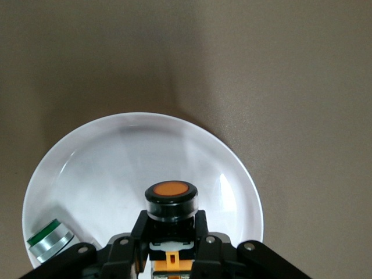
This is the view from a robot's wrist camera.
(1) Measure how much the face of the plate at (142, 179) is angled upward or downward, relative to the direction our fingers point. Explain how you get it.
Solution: Normal (right, down, forward): [-0.01, 0.18, -0.98]
Fingers: [0.00, -0.11, 0.99]
Result: downward by 4 degrees
